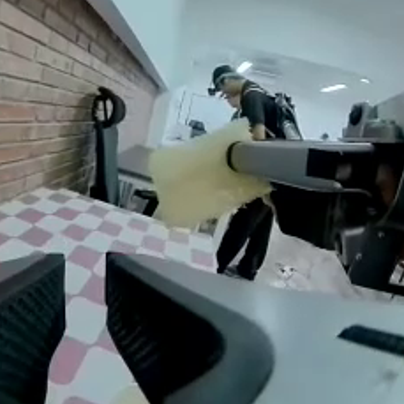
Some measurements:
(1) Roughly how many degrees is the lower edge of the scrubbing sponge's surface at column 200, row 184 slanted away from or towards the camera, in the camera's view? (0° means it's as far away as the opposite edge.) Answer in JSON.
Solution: {"direction": "towards", "degrees": 3}
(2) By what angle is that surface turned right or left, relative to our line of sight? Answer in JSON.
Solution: {"direction": "right", "degrees": 4}
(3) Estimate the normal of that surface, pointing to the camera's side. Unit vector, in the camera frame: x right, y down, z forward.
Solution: x=0.07, y=0.01, z=-1.00
